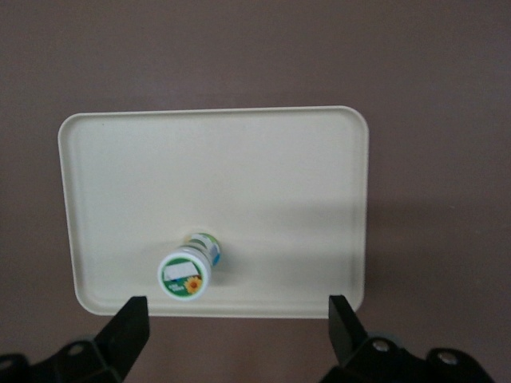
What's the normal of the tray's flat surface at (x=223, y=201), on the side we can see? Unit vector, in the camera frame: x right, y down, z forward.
[-0.06, 0.14, -0.99]
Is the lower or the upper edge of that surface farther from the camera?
Lower.
